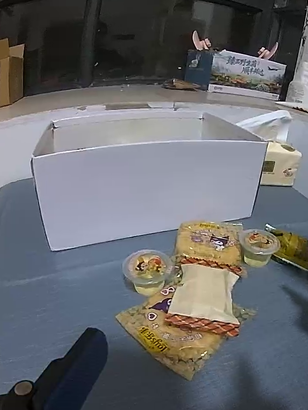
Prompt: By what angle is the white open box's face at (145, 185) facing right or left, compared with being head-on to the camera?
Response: 15° right

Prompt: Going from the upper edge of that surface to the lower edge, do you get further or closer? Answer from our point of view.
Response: Further

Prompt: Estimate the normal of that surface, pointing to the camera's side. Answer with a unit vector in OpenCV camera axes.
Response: (0.27, 0.48, -0.83)

